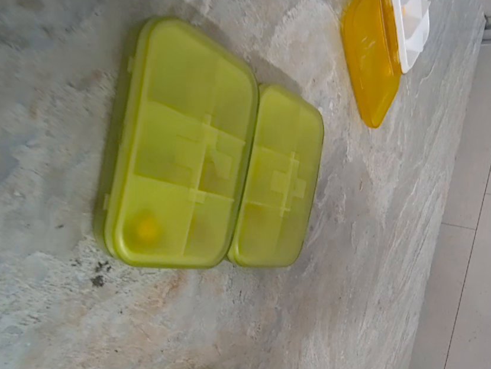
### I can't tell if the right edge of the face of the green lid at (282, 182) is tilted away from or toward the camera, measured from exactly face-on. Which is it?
Away from the camera

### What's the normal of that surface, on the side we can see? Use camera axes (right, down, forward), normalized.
(0.71, 0.15, -0.69)

